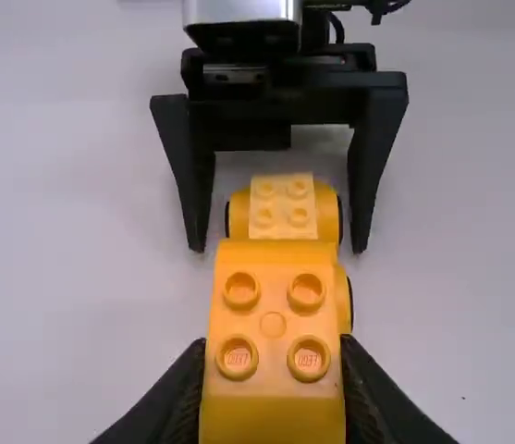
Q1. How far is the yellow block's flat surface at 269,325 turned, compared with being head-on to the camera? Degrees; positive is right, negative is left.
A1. -1

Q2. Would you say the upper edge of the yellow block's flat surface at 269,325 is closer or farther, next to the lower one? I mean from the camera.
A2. Farther.

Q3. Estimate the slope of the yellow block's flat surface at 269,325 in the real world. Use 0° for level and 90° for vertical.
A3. 3 degrees.

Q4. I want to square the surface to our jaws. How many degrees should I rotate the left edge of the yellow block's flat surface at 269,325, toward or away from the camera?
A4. 0 degrees.

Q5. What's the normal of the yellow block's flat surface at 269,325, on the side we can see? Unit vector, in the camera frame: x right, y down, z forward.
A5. (-0.05, -0.56, -0.83)

